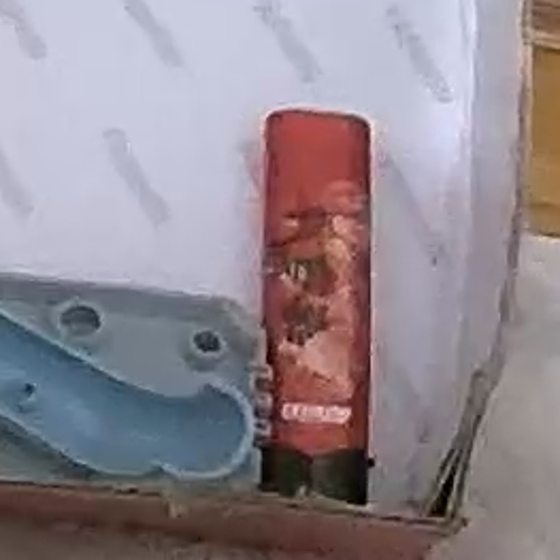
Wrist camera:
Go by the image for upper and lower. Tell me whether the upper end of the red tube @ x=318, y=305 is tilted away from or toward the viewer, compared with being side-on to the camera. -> Away.
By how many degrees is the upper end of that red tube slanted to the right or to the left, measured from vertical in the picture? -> Left by 1°.
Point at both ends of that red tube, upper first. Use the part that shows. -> x=313, y=110 and x=318, y=501
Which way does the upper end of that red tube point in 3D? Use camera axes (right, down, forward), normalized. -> (0.01, -0.96, 0.29)
